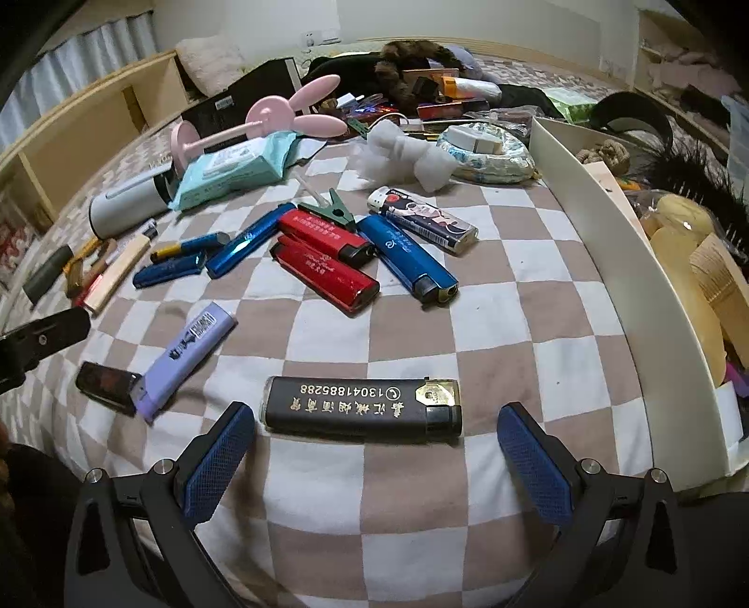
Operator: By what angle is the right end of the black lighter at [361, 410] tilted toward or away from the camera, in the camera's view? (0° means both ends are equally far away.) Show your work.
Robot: Ends: right [462, 407]; left [260, 405]
Axis, left to right (right, down, forward): [0.99, -0.03, -0.10]
Result: 9° toward the camera.
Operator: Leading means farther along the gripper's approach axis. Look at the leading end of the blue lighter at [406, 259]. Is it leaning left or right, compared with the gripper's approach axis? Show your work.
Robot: Ends: upper [362, 215]; lower [448, 303]
Axis, lower to upper (right, down, forward): [-0.47, -0.65, 0.59]
Fingers: [0.01, -0.19, 0.98]
Result: Left.
